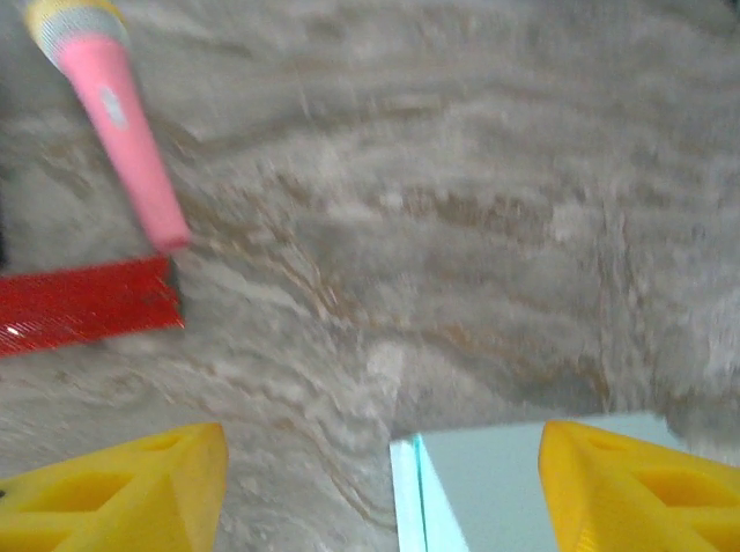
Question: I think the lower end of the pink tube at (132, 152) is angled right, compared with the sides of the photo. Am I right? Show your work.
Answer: Ends: lower (174, 250); upper (82, 35)
Result: yes

